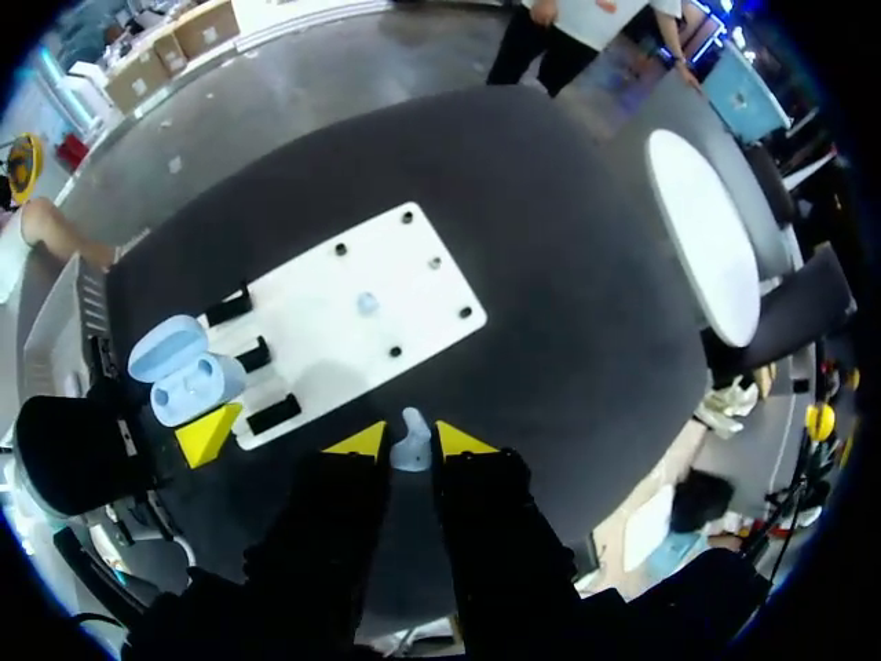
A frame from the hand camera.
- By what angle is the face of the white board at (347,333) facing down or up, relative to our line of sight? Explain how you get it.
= Normal (right, down, forward): x=0.16, y=-0.15, z=-0.98
Result: Up by 8 degrees.
